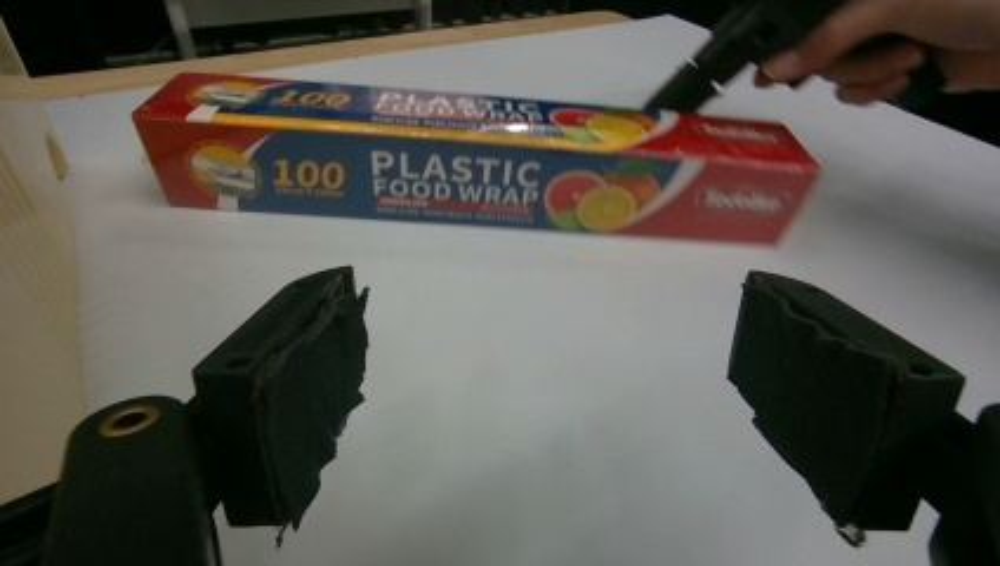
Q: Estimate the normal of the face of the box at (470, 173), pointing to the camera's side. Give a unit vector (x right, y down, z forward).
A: [0.00, 0.63, -0.77]
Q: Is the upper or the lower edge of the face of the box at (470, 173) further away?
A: the lower edge
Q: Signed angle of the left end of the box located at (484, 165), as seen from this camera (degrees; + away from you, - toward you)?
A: 0
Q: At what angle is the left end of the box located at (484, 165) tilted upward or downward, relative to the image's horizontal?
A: 6 degrees upward
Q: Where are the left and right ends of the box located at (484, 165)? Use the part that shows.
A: (134, 130) and (811, 199)
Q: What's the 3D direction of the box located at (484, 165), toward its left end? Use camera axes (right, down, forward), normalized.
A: [-0.99, -0.09, -0.05]
